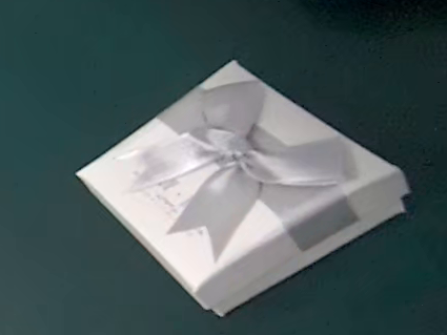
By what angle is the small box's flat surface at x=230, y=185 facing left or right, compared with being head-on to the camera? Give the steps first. Normal (right, down, forward): x=-0.19, y=-0.48, z=-0.85
Result: 12° left
